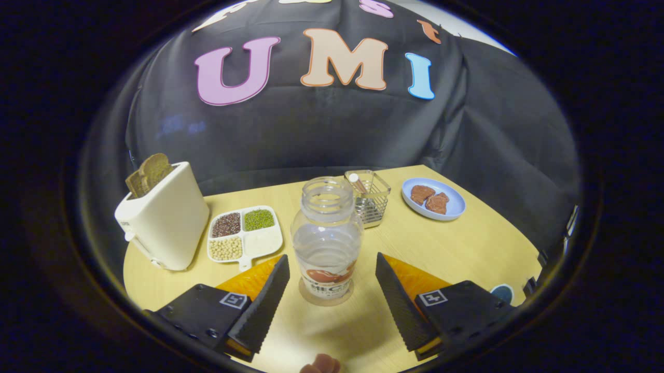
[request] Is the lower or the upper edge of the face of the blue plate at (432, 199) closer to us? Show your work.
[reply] Normal (right, down, forward): x=0.03, y=-0.82, z=-0.57
Result: Lower.
